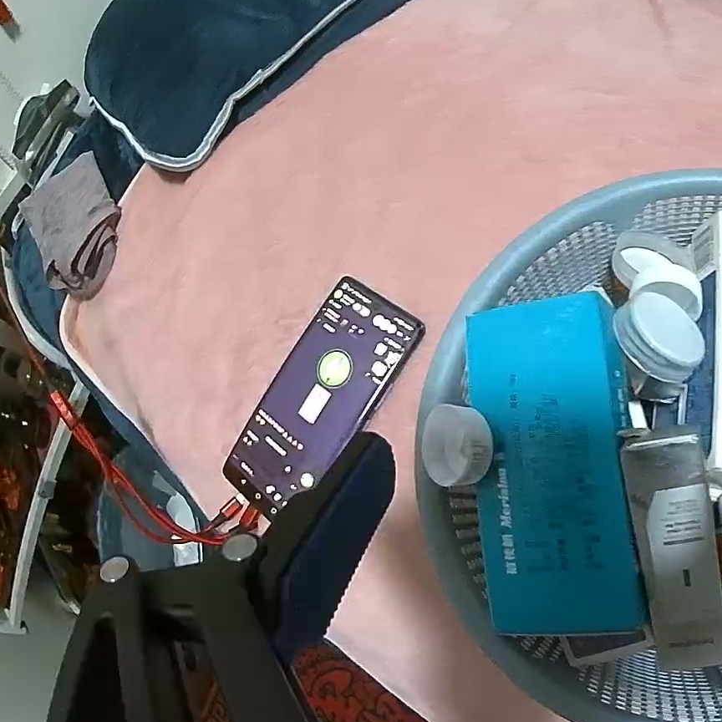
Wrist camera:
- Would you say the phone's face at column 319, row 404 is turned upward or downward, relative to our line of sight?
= Upward.
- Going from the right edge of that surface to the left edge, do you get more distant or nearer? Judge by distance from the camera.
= More distant.
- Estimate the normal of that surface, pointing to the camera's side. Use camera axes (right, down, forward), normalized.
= [-0.38, -0.28, -0.88]
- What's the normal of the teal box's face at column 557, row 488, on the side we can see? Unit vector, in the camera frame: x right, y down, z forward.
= [-0.61, -0.26, -0.75]
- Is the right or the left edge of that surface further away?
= The left edge.
